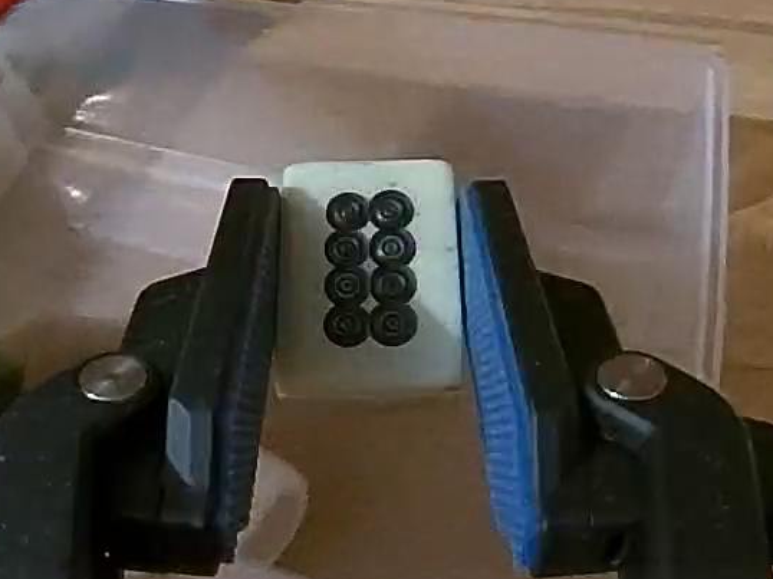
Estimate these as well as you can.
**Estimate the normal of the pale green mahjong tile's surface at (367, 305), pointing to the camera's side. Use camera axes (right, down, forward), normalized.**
(0.02, -0.29, -0.96)

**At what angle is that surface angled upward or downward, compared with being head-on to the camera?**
16° up

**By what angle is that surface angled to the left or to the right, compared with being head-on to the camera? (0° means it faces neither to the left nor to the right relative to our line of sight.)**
0°

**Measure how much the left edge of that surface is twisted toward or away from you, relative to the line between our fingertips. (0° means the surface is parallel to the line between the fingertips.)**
0°

